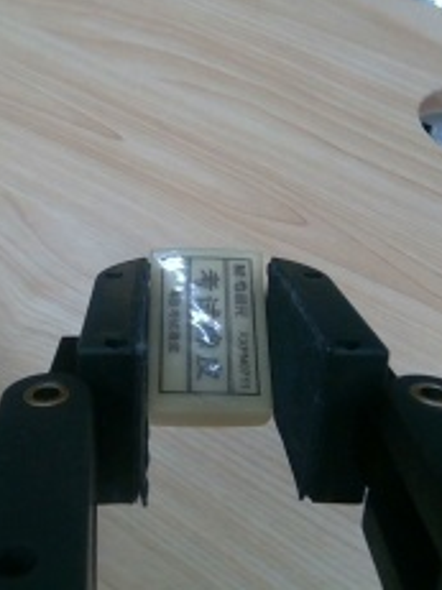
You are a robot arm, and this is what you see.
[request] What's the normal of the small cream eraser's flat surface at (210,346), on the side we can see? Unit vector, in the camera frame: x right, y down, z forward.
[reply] x=0.10, y=-0.44, z=-0.89
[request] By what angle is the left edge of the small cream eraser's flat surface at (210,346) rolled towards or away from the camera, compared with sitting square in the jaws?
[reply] 1 degree away.
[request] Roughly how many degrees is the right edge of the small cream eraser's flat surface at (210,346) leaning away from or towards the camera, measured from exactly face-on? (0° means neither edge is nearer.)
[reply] 5 degrees away.
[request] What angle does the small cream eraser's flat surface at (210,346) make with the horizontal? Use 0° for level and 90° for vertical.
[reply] 4 degrees.
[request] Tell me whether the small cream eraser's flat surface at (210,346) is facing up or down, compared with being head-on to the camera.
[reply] Up.
